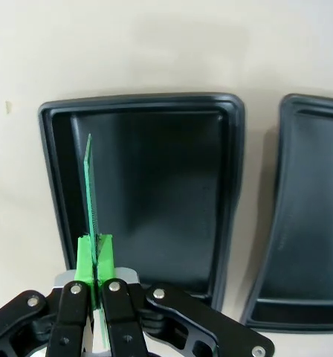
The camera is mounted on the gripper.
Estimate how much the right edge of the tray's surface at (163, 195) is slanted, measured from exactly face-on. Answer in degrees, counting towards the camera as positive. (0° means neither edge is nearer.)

14

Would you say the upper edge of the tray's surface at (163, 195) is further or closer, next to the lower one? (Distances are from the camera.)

Closer

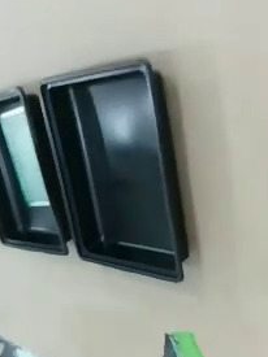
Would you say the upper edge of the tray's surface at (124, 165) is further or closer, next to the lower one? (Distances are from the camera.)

Closer

